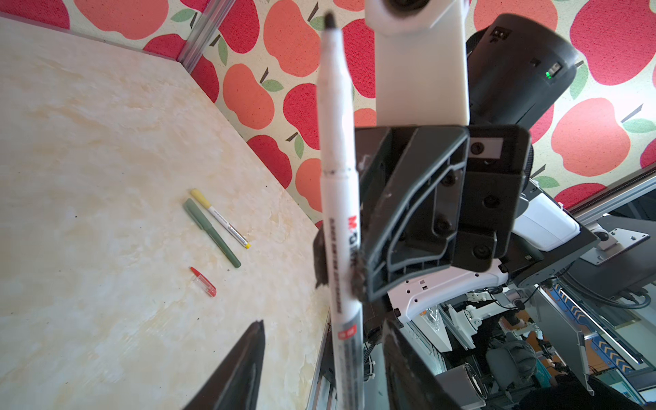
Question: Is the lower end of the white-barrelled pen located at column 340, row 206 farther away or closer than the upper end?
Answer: farther away

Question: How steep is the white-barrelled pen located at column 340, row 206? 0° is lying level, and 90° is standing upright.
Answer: 38 deg

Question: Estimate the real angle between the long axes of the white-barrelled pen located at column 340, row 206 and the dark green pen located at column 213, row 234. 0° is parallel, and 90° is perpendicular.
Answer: 36 deg

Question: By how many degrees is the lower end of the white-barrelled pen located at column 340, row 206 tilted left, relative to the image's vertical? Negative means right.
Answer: -3

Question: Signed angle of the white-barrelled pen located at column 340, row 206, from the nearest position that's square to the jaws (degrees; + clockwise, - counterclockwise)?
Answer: -4

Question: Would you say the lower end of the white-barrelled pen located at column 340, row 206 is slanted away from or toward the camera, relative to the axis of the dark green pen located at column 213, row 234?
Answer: away

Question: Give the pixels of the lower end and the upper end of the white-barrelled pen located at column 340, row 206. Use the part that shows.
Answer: column 349, row 409 and column 332, row 12

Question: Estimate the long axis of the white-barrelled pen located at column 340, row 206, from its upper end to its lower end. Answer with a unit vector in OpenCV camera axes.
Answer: (0.06, 0.95, 0.31)

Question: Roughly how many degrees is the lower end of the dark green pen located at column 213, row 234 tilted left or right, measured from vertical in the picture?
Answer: 40 deg right

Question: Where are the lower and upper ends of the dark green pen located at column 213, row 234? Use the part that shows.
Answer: column 239, row 266 and column 185, row 201

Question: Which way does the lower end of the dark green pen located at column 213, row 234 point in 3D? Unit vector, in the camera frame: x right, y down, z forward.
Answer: (0.63, 0.77, 0.12)

